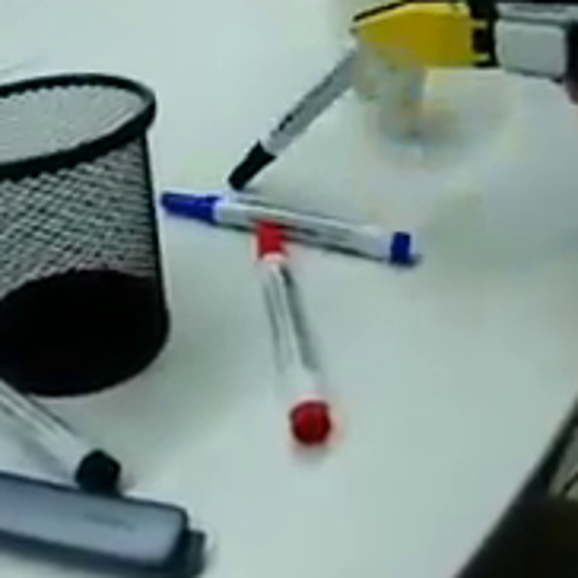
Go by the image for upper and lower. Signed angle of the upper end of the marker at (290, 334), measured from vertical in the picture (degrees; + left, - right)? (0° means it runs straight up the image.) 14
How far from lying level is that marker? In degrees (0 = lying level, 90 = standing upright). 0 degrees
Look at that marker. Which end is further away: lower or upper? upper
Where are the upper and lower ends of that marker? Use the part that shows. (261, 223) and (315, 446)
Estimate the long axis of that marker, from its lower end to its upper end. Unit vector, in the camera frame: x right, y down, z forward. (-0.16, -0.58, 0.80)
